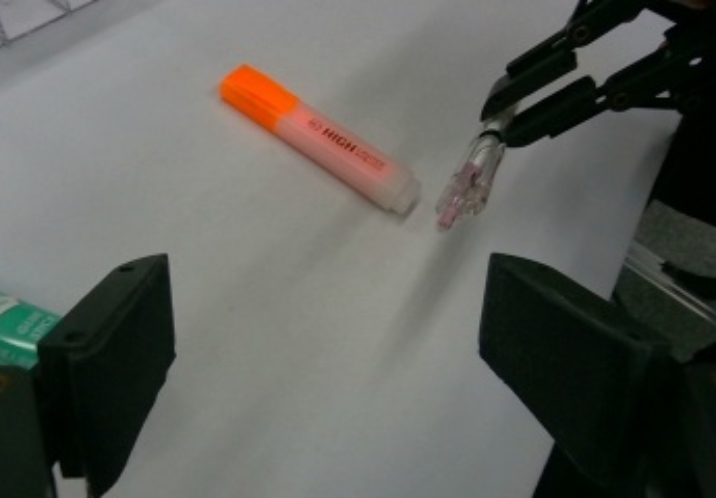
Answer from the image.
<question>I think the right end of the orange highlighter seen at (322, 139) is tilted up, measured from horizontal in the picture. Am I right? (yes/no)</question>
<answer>No.</answer>
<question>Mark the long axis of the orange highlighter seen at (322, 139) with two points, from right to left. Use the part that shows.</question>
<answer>(413, 203) and (227, 74)</answer>
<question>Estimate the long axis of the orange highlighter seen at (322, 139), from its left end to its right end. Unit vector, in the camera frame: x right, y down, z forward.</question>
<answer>x=0.80, y=0.60, z=-0.06</answer>
